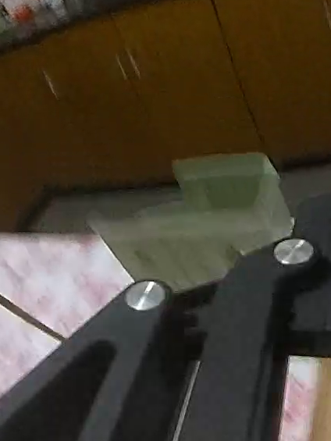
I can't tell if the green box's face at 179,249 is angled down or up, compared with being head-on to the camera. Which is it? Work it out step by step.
Normal (right, down, forward): (-0.31, 0.71, -0.63)
Result: down
